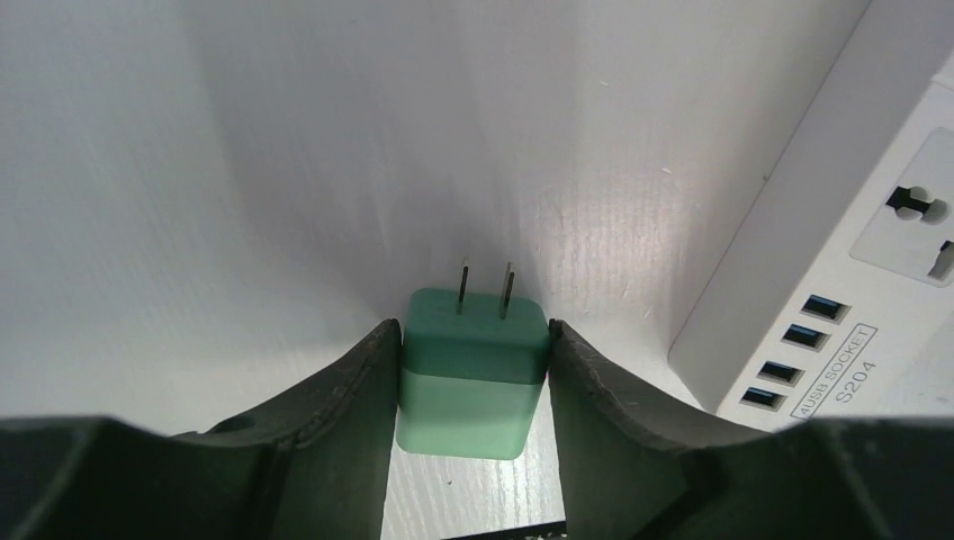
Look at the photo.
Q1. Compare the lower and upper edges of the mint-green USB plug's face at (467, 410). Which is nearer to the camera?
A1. Upper.

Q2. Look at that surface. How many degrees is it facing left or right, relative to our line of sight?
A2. 2 degrees right.

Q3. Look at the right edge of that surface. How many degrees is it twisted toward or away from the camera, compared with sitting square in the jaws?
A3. 3 degrees away.

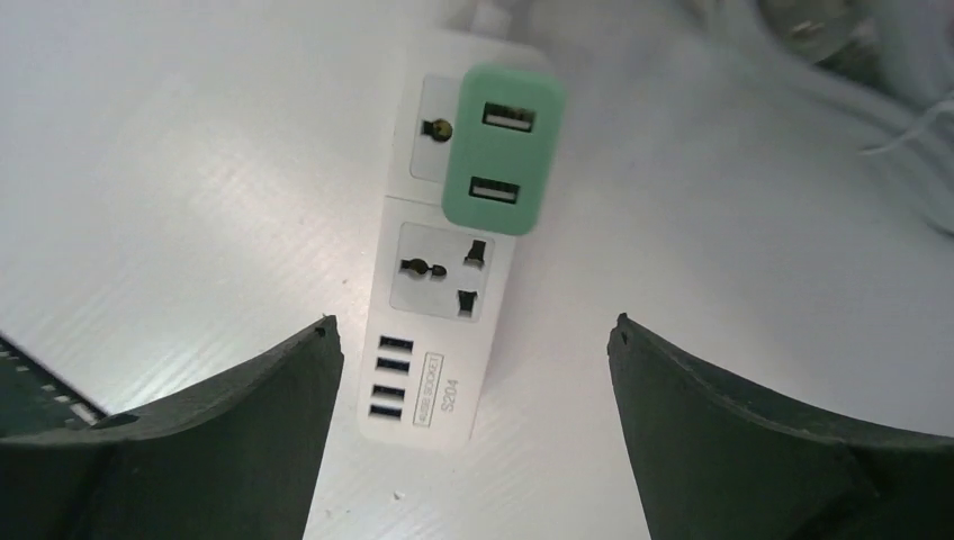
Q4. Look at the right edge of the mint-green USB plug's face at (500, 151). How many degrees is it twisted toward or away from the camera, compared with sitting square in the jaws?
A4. 1 degree toward.

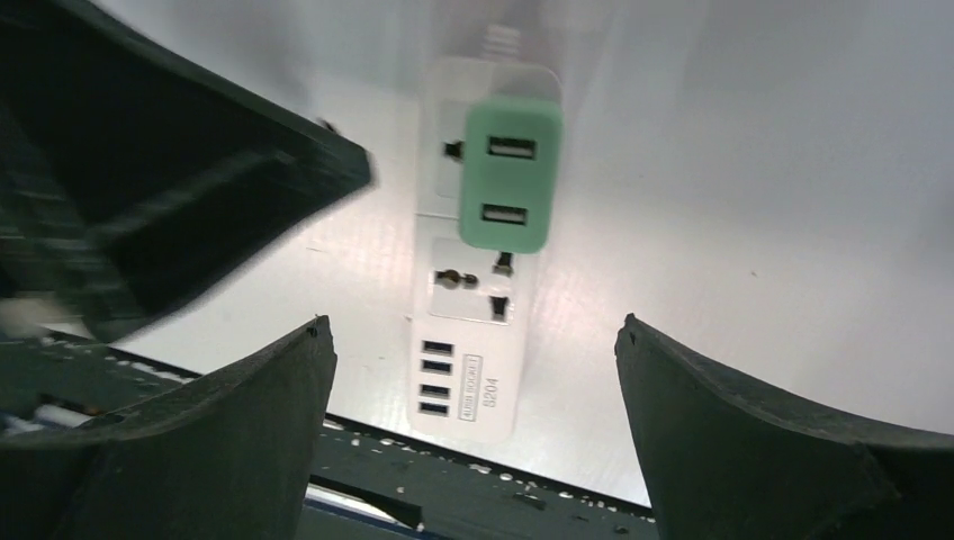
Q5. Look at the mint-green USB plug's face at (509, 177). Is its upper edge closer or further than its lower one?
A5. Closer.

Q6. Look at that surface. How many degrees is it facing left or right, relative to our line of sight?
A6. 2 degrees left.

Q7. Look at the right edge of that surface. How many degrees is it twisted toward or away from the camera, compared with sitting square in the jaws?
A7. 6 degrees toward.

